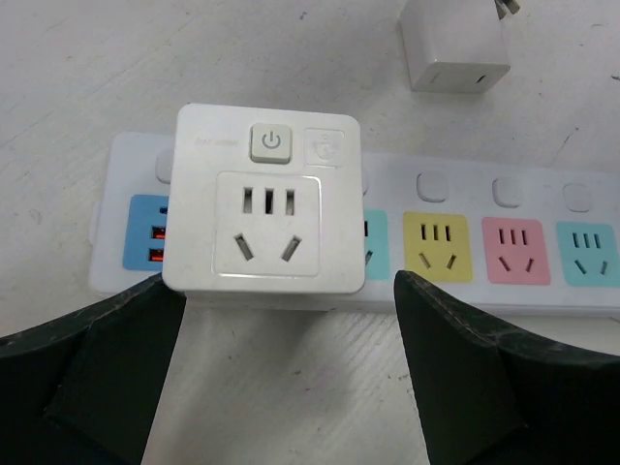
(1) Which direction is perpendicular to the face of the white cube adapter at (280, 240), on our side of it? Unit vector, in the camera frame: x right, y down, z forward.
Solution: (0.16, -0.24, -0.96)
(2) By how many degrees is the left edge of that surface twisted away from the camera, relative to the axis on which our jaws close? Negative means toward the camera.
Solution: -9
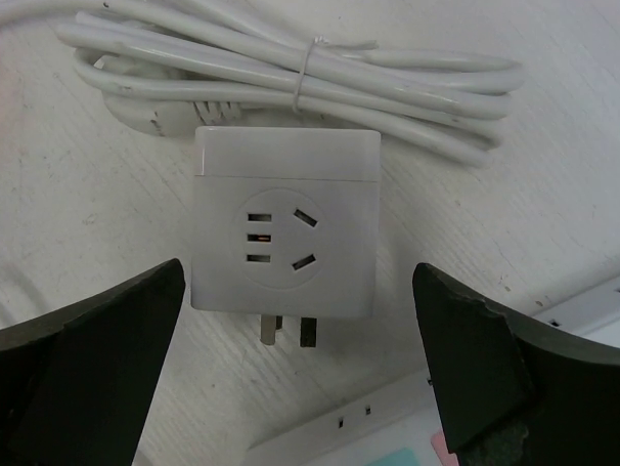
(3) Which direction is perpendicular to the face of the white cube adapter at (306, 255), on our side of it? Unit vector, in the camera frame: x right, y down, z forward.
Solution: (-0.10, 0.09, -0.99)
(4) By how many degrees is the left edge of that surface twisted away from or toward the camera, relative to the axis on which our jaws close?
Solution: 5 degrees away from the camera.
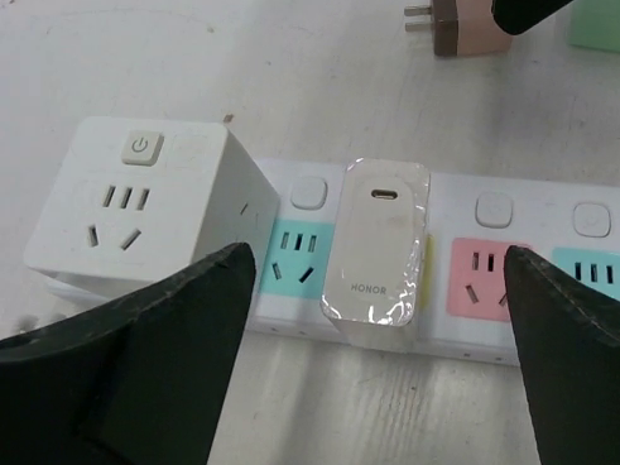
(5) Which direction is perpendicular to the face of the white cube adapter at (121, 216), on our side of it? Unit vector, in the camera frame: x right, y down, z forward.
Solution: (-0.23, -0.34, -0.91)
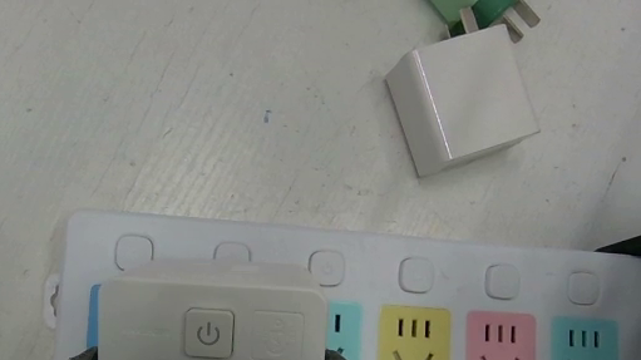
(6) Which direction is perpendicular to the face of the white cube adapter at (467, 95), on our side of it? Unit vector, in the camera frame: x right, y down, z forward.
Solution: (0.28, -0.25, -0.93)
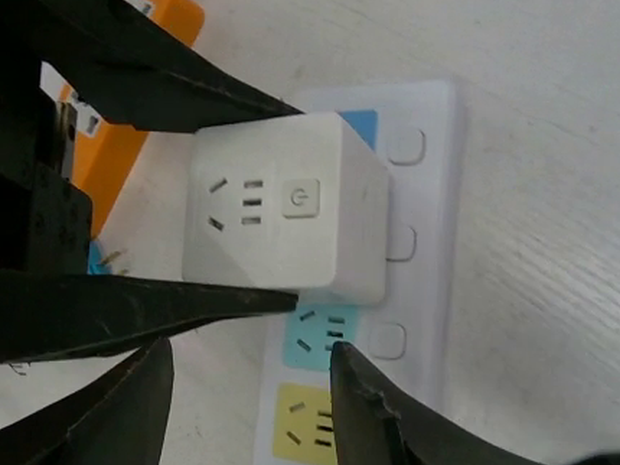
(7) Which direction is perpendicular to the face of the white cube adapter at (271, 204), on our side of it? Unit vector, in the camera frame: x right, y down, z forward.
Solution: (-0.39, -0.19, -0.90)
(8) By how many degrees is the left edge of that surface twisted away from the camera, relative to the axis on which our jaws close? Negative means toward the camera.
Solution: 26
